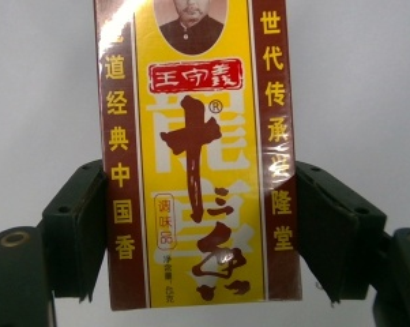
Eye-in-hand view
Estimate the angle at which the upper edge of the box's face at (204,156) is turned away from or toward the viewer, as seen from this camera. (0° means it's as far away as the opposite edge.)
2 degrees away
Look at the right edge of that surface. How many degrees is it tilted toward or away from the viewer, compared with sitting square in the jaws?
2 degrees toward
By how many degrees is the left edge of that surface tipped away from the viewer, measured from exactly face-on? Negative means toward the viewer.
-5
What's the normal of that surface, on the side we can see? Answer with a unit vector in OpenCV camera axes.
[0.10, -0.01, -1.00]
